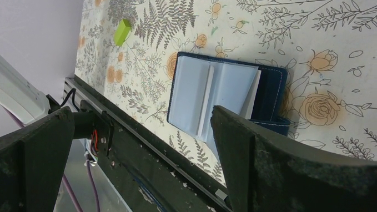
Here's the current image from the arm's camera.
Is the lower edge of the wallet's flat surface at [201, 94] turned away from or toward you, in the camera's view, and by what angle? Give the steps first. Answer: Normal (right, down, forward): [-0.73, 0.03, -0.68]
Result: 0 deg
